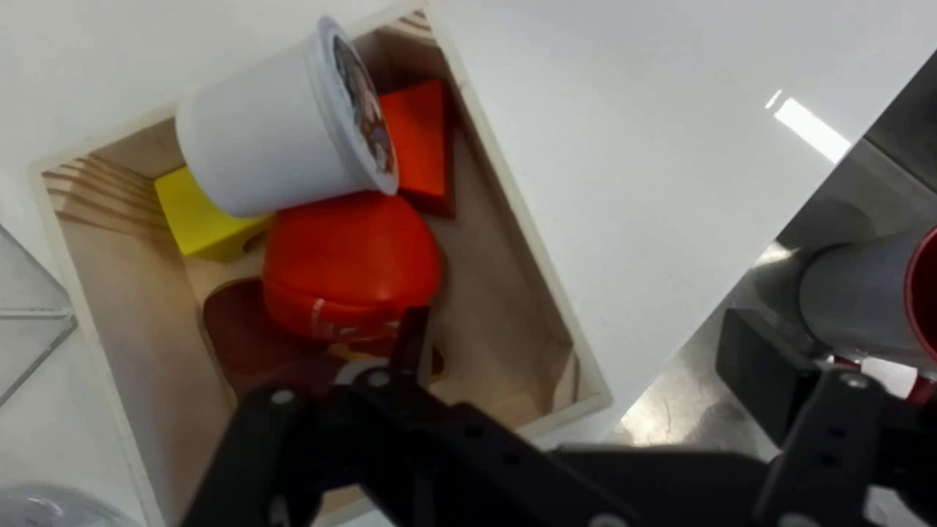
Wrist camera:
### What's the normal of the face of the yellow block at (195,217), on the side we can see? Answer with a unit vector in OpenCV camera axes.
[0.01, -0.03, -1.00]

